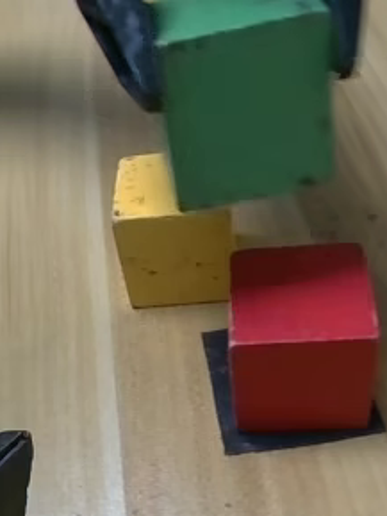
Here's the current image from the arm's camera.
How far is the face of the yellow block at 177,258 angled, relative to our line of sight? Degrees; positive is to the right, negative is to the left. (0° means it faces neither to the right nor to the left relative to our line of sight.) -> 0
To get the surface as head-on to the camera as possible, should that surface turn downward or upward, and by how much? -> turn it 37 degrees up
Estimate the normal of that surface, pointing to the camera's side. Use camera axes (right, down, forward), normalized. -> (0.01, 0.60, -0.80)
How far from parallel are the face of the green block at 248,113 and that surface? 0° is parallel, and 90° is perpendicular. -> 8 degrees
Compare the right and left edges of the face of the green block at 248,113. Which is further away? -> right
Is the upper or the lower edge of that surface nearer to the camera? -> upper
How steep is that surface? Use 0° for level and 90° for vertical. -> 84 degrees
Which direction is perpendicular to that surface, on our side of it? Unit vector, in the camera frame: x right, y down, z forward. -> (0.14, 0.53, -0.84)
